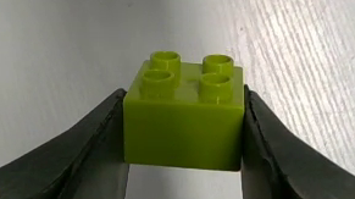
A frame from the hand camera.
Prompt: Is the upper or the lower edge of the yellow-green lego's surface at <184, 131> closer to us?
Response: the upper edge

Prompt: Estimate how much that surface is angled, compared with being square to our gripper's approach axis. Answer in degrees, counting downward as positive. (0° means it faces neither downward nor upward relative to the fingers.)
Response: -33

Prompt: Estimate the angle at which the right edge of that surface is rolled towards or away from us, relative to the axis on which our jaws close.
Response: 4 degrees towards us

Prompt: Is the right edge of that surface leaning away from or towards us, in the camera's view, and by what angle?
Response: 7 degrees towards us

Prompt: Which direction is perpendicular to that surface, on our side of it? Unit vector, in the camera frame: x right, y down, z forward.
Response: [-0.13, 0.40, -0.91]

